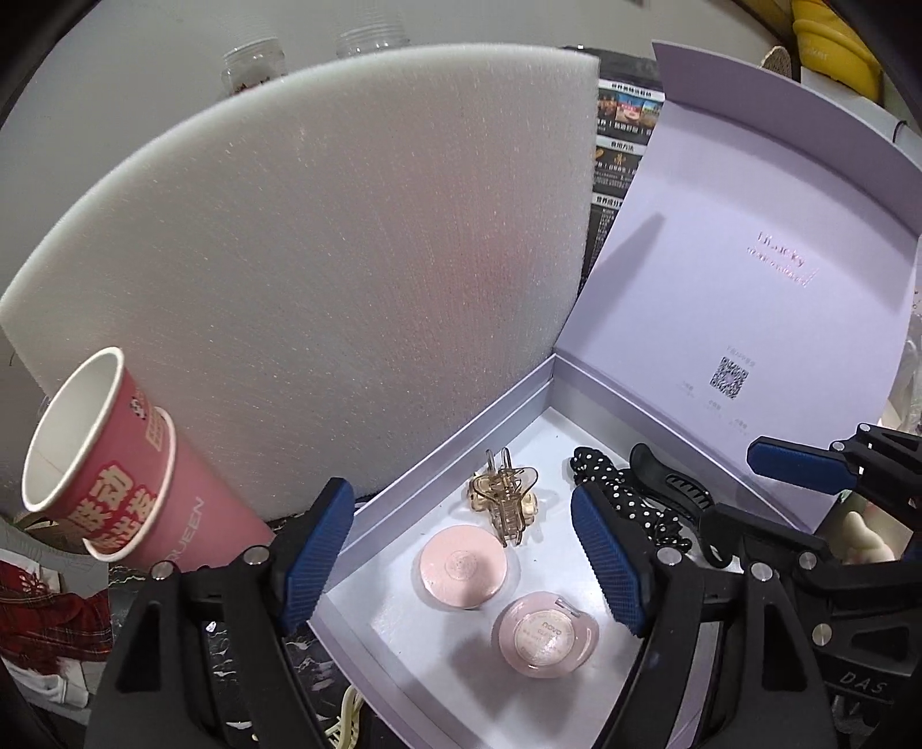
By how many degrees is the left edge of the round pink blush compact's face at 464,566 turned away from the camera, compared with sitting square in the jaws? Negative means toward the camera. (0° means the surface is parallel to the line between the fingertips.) 5
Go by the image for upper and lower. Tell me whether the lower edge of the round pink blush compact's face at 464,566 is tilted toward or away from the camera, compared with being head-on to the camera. toward the camera
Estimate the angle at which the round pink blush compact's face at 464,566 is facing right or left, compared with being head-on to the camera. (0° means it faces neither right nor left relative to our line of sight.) 3 deg left
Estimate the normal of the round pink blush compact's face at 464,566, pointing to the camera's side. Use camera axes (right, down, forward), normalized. [-0.06, -0.64, -0.76]
